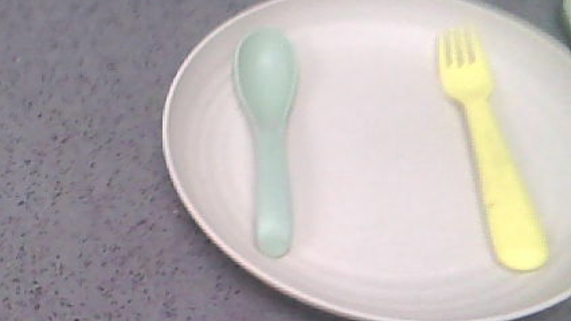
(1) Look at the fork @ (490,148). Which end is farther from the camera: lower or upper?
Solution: upper
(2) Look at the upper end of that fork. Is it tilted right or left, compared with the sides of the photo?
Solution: left
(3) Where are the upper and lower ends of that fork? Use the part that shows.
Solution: (453,28) and (527,270)
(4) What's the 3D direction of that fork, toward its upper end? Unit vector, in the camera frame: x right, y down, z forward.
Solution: (-0.06, -0.77, 0.63)
